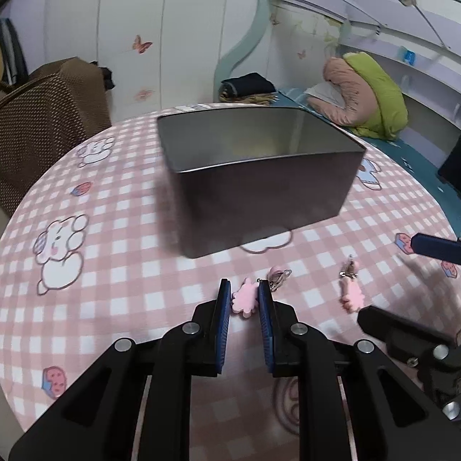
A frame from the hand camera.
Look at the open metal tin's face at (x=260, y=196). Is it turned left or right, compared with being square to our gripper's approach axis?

Right.

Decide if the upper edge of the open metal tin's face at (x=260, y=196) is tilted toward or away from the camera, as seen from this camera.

Toward.

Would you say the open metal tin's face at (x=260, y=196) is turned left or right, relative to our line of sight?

Right.

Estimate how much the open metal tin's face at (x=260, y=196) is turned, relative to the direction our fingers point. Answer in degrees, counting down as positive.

34

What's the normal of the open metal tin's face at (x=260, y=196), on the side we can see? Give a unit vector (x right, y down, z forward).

x=0.36, y=0.70, z=-0.62

